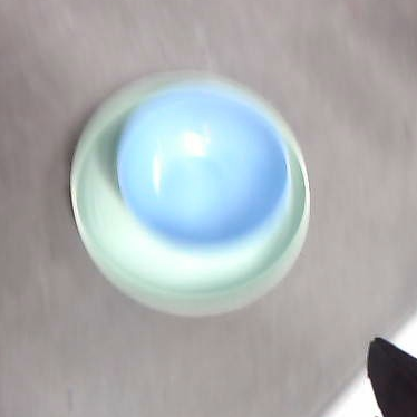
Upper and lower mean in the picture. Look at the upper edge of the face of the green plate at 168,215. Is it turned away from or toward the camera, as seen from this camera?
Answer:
Away
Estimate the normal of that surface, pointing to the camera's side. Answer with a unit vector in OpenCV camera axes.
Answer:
x=0.19, y=-0.21, z=-0.96
